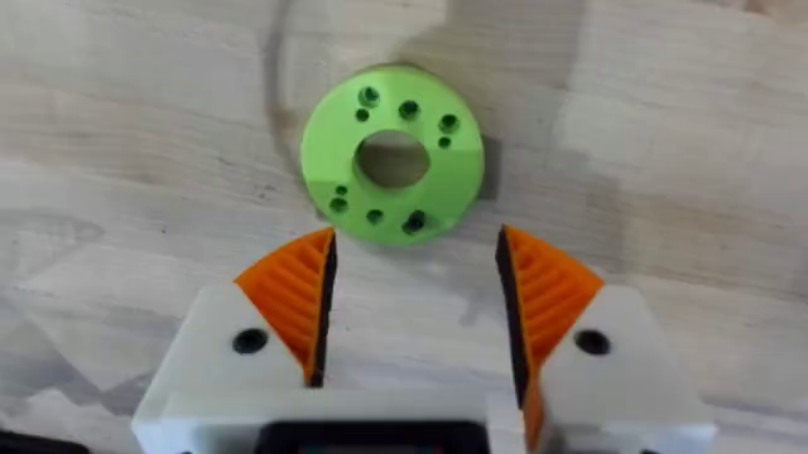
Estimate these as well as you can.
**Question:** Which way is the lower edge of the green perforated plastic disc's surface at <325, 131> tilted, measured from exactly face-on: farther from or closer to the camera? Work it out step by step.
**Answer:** Normal (right, down, forward): x=-0.06, y=0.46, z=-0.88
Result: farther

